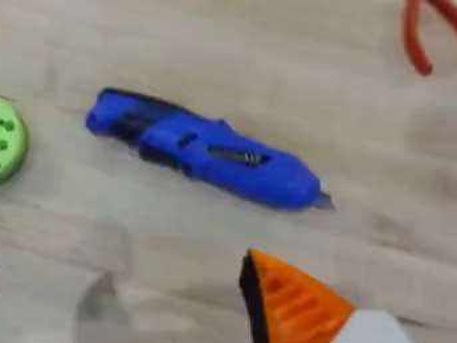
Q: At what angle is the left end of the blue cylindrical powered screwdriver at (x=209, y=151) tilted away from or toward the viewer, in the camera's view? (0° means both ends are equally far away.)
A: 4° away.
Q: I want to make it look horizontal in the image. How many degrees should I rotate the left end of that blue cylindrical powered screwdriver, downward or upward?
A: Turn it 23° down.
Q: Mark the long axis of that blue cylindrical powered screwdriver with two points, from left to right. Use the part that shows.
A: (x=93, y=101) and (x=332, y=205)
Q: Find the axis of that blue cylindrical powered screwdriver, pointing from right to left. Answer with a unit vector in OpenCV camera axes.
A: (-0.91, -0.42, 0.01)
